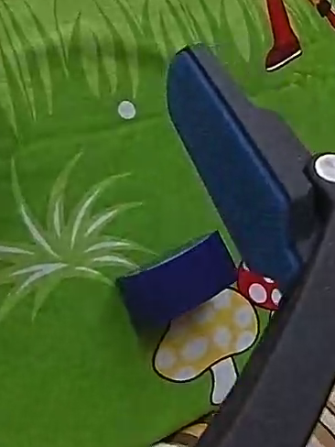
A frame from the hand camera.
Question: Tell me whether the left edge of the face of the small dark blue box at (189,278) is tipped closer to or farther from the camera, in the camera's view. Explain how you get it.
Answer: Normal (right, down, forward): [0.54, -0.18, -0.82]
Result: closer

